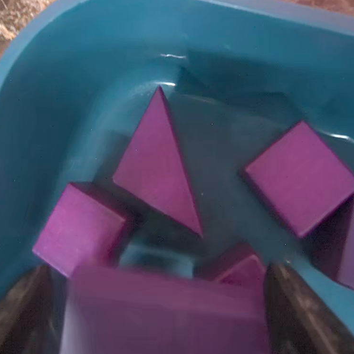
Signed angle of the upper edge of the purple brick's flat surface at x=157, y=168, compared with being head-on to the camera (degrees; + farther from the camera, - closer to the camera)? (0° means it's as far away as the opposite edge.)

3

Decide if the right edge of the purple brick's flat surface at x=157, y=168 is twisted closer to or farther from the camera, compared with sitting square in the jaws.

Closer to the camera.

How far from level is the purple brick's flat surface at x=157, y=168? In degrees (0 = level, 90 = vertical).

1 degree.

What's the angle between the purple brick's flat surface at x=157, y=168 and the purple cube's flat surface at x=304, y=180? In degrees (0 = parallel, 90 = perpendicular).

2 degrees.

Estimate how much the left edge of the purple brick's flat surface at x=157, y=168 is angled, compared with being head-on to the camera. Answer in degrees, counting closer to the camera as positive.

-8

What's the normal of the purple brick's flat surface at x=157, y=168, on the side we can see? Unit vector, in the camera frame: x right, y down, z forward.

x=-0.08, y=-0.03, z=-1.00

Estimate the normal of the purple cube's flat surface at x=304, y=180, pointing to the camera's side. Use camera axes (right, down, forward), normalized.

x=-0.08, y=0.00, z=-1.00

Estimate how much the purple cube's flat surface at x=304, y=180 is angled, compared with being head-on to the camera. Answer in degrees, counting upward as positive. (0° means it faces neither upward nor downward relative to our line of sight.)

0

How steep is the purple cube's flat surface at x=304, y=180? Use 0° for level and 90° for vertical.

1 degree.

